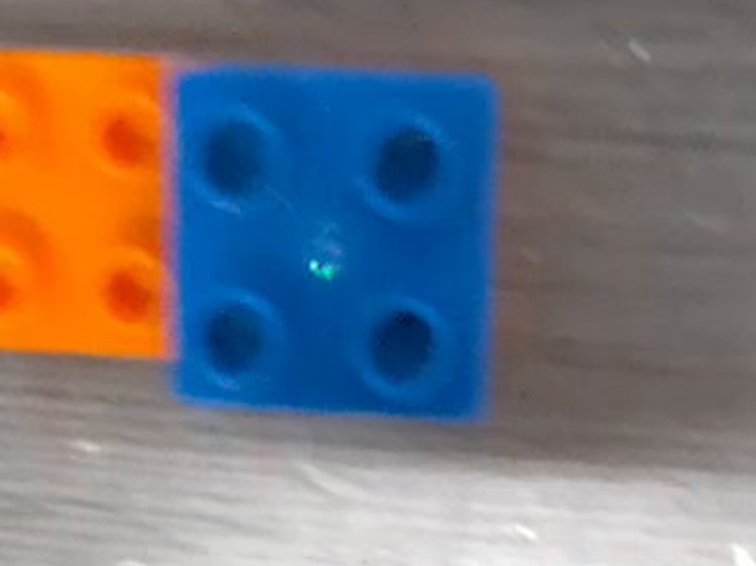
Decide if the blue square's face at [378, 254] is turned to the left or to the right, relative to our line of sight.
Left.

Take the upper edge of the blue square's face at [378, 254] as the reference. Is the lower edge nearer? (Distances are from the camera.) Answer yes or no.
No.

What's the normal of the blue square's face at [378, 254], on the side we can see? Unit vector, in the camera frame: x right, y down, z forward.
x=-0.17, y=0.18, z=-0.97

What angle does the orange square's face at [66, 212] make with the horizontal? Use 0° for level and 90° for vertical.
6 degrees.

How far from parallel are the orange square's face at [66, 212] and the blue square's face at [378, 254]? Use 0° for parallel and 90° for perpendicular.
6 degrees.

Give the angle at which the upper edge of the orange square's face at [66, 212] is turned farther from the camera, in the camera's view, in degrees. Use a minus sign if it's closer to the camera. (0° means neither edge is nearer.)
-9

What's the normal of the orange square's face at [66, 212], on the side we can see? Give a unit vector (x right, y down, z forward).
x=-0.06, y=0.20, z=-0.98

